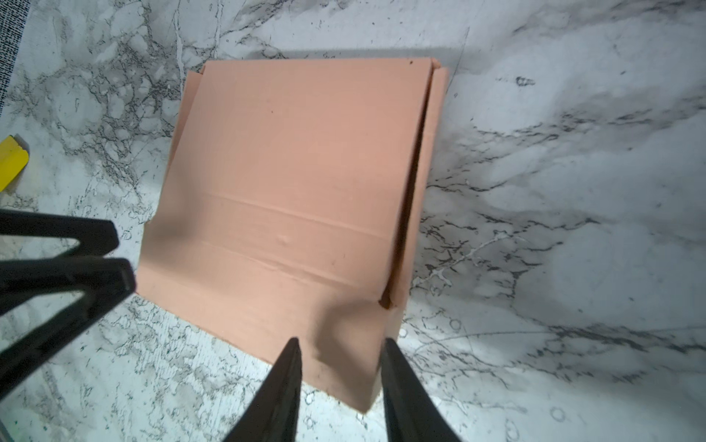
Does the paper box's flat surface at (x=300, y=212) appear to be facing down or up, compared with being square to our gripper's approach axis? up
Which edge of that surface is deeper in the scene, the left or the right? the left edge
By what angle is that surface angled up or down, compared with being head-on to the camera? 11° up
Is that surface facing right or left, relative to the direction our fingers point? left
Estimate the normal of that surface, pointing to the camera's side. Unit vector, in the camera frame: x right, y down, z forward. (-0.29, -0.14, -0.95)
